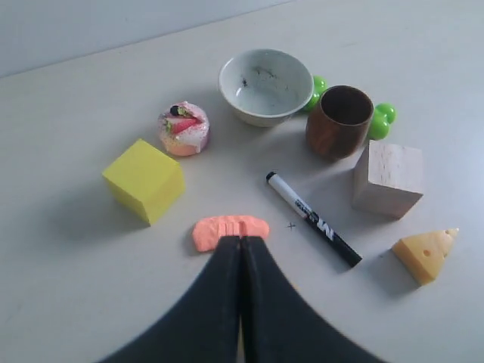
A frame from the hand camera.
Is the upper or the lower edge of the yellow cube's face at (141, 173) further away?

upper

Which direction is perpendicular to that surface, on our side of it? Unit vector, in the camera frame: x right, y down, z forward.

[0.06, -0.51, -0.86]

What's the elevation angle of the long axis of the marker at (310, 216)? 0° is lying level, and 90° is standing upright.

0°

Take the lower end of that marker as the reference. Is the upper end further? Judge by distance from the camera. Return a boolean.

true

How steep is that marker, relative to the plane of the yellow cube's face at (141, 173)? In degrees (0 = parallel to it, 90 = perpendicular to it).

0°

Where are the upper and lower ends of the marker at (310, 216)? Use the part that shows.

(268, 174) and (357, 263)

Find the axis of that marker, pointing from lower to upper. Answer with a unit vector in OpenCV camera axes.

[-0.64, -0.68, 0.36]

